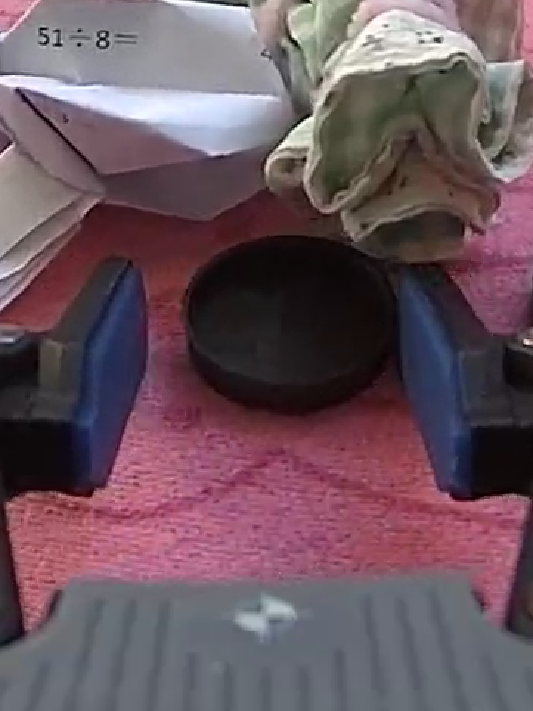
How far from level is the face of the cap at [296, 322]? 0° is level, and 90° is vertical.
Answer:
8°
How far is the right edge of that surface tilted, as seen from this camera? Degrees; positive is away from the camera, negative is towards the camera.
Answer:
7
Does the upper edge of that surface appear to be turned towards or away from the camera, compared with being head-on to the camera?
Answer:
Away
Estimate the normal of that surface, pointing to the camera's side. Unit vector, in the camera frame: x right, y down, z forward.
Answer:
[0.06, -0.75, -0.66]
